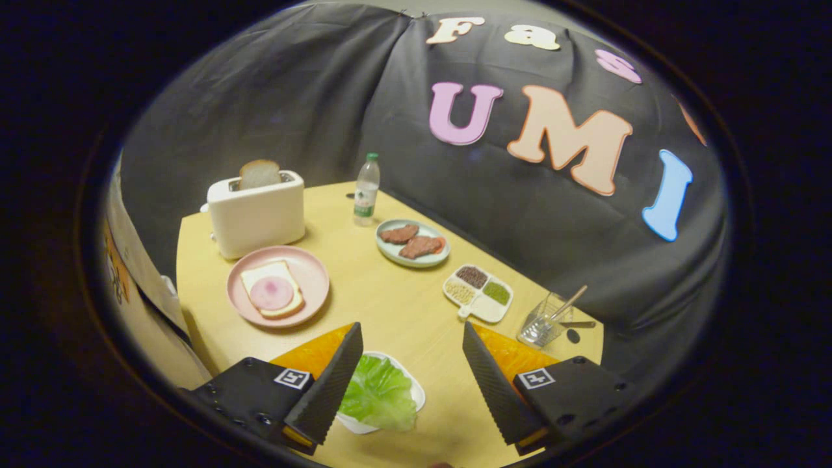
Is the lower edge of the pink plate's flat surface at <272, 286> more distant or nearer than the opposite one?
Nearer

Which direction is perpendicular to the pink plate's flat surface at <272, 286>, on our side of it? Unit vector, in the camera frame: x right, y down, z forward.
[0.27, -0.80, -0.53]

